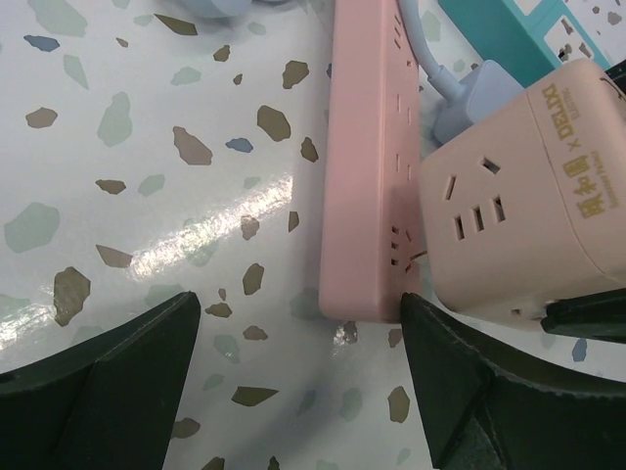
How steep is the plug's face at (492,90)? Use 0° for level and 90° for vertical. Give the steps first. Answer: Normal (right, down, forward): [0.43, -0.07, -0.90]
Up: [0.36, -0.19, -0.91]
Result: 8 degrees
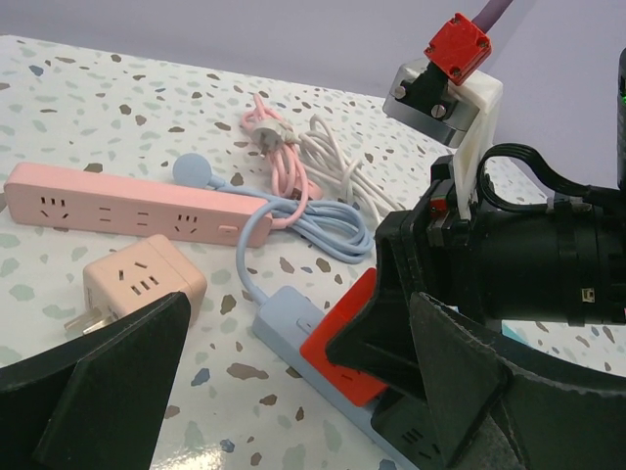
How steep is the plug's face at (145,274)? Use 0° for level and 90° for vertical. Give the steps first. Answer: Normal (right, down, forward): [0.34, -0.66, -0.67]
Up: [0.35, -0.66, -0.66]
Result: 1 degree
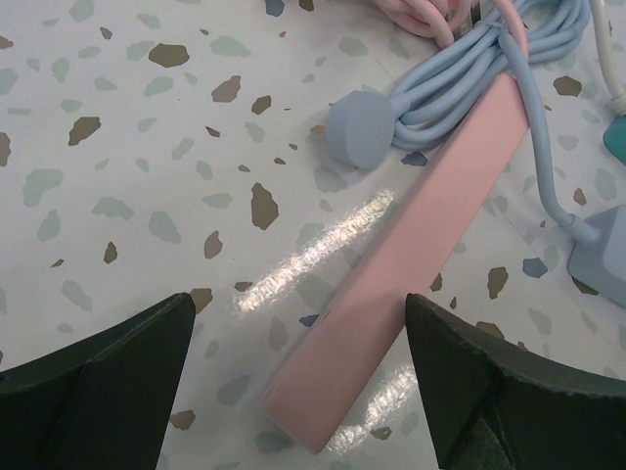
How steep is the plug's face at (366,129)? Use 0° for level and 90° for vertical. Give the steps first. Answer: Normal (right, down, forward): [0.51, 0.29, -0.81]
Up: [0.14, -0.24, -0.96]
Result: 39 degrees
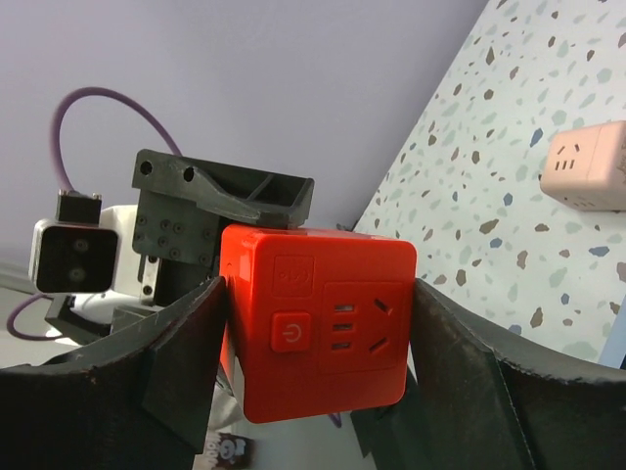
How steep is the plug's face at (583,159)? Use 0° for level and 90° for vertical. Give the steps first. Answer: Normal (right, down, forward): [-0.88, -0.30, -0.36]
Up: [-0.87, -0.32, -0.37]
Result: 2 degrees
